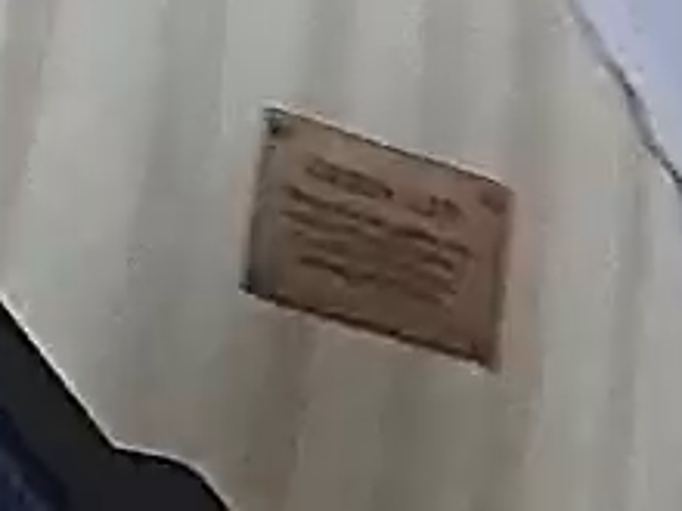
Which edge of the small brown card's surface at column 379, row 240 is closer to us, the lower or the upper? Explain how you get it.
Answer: Normal (right, down, forward): [0.47, -0.37, -0.80]
Result: lower
